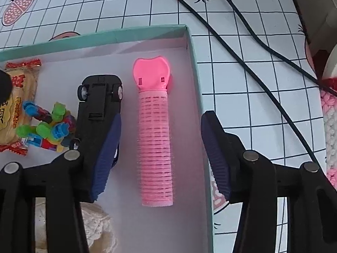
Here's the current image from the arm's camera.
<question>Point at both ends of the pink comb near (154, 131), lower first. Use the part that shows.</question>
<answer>(156, 206) and (152, 56)</answer>
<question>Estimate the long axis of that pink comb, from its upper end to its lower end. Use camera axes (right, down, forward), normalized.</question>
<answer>[0.04, 0.99, -0.12]</answer>
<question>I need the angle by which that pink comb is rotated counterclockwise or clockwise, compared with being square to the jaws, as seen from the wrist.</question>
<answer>counterclockwise by 2°</answer>
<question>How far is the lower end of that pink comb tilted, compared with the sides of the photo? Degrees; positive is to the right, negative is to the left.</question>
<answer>1</answer>
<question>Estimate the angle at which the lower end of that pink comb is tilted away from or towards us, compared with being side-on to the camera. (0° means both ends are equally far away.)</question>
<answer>towards us by 6°</answer>
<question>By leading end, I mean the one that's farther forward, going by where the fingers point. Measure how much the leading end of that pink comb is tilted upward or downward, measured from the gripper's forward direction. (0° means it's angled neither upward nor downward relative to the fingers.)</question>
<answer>upward by 50°</answer>
